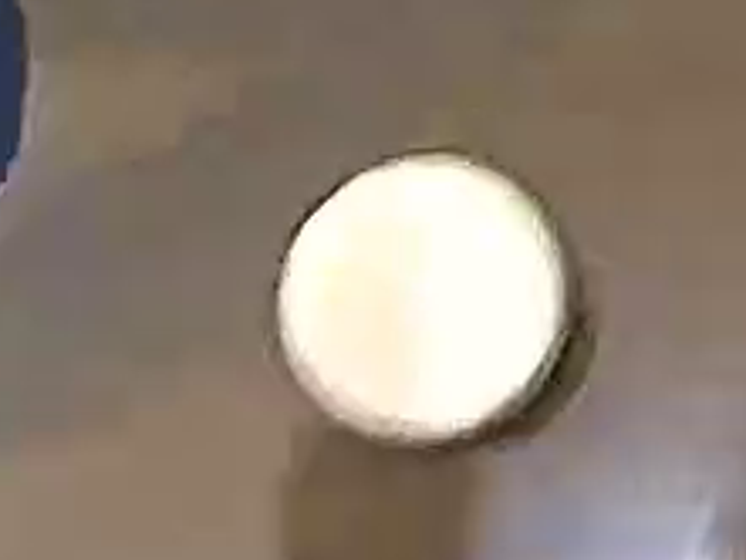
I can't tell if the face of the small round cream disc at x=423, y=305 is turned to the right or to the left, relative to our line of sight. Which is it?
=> left
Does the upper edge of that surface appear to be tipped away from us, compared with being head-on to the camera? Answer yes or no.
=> yes
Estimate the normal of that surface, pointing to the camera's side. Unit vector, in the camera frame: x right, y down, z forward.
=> (-0.25, -0.22, -0.94)
